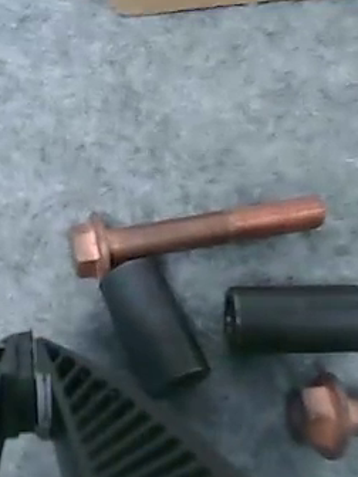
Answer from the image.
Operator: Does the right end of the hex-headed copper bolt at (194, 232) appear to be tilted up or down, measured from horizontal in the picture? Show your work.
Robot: Ends: right (326, 210); left (71, 252)
Result: up
